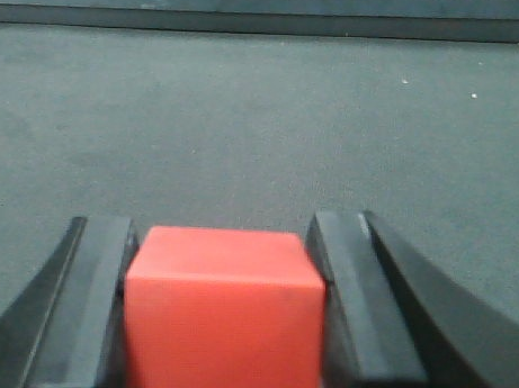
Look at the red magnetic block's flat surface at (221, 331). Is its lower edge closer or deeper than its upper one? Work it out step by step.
Normal (right, down, forward): (0.08, 0.26, -0.96)
Result: Deeper
